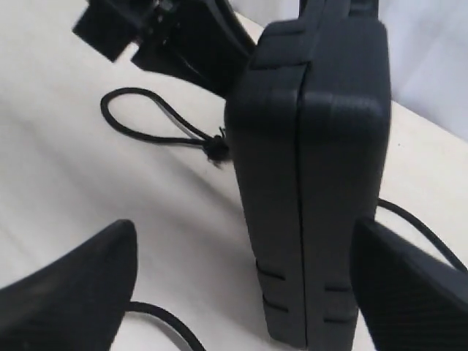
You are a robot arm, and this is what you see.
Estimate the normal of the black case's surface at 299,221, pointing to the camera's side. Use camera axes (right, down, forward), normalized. (-0.28, 0.71, -0.65)
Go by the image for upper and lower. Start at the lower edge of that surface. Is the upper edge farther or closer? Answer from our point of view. closer
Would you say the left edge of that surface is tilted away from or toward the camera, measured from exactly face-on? away
